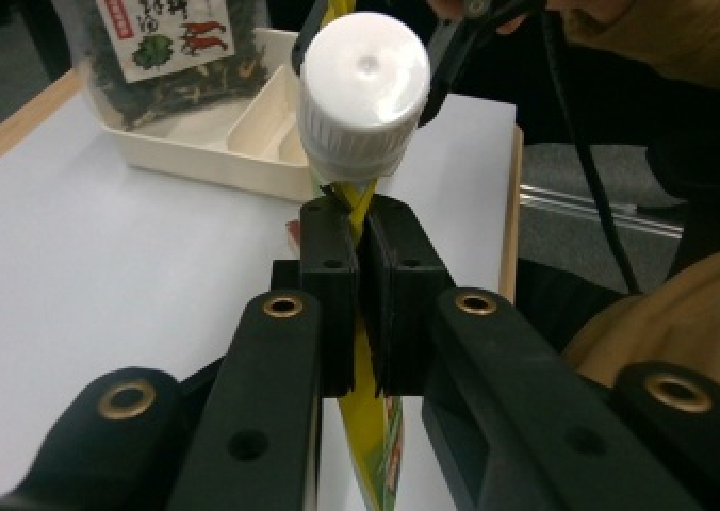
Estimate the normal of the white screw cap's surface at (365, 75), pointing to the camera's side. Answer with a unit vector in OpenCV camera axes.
[0.11, -0.13, -0.99]
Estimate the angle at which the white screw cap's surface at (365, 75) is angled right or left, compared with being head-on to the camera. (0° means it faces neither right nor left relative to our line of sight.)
right by 7°
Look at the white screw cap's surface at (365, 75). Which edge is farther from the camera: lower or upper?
upper
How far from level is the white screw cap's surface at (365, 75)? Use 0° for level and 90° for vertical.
33°
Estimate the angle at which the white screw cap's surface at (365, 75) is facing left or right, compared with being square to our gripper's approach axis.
right by 2°
